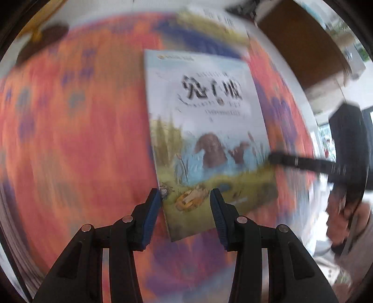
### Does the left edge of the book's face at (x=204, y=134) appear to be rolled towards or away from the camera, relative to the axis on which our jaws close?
Towards

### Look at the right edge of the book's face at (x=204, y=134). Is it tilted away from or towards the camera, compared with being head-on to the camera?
Away

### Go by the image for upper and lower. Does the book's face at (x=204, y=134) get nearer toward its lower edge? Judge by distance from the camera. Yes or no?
Yes

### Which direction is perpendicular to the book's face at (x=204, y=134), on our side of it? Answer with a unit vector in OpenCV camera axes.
[0.34, -0.19, -0.92]

